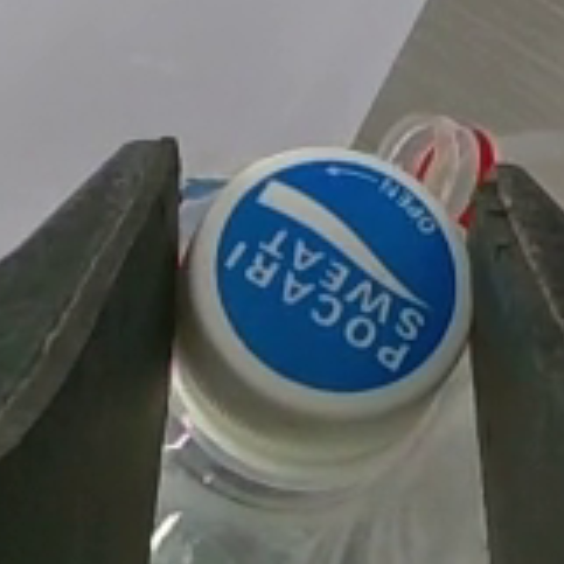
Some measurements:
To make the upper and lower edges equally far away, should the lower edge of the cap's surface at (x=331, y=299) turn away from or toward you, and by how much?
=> Turn it 19° away from me.
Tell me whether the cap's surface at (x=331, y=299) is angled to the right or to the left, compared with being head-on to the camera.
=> To the right.
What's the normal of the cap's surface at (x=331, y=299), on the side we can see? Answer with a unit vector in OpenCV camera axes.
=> x=0.17, y=-0.32, z=-0.93
